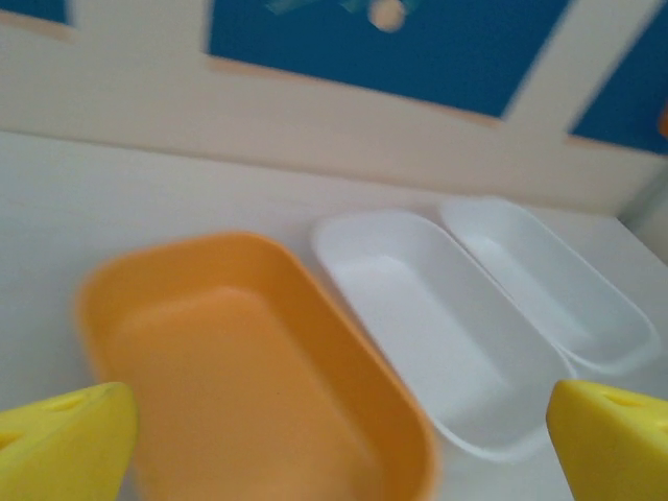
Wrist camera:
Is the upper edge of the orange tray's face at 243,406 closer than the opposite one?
no
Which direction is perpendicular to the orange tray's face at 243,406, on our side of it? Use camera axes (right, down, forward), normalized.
[0.28, -0.71, -0.64]
